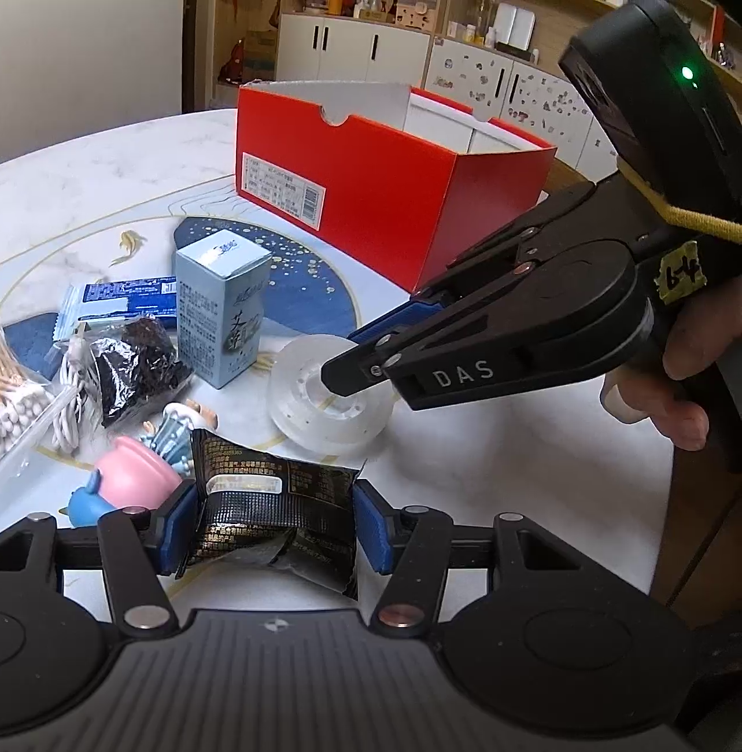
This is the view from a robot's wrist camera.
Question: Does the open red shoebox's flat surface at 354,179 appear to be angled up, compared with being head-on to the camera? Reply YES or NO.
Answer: NO

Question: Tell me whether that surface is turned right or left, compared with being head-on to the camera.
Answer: left

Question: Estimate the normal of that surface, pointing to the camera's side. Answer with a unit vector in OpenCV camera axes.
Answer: (-0.61, 0.46, -0.64)

